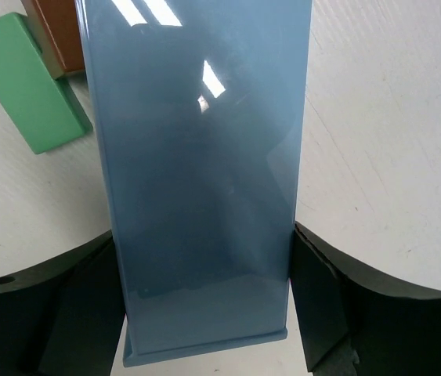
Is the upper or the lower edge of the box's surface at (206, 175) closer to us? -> the upper edge
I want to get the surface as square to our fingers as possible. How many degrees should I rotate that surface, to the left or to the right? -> turn it 13° to the left
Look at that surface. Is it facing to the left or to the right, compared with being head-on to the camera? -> to the right
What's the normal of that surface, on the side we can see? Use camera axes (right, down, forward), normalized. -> x=0.18, y=0.34, z=-0.92
